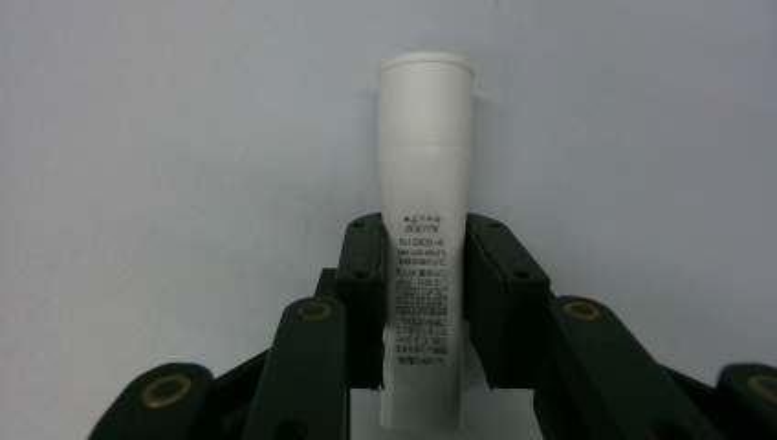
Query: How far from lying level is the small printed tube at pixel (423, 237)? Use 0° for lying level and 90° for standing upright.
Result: 3 degrees
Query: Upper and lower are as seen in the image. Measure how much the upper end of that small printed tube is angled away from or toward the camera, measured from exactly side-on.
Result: toward by 6 degrees
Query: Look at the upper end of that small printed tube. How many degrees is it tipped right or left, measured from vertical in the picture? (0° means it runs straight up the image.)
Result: right by 1 degree
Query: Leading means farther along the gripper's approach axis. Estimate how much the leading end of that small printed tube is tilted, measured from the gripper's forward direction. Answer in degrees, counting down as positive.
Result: -74
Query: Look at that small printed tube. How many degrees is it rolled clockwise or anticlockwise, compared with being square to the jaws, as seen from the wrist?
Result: 0 degrees
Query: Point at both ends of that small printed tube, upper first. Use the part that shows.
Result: (425, 51) and (420, 430)
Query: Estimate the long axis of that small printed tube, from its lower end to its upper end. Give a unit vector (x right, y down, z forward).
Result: [0.01, -1.00, -0.04]
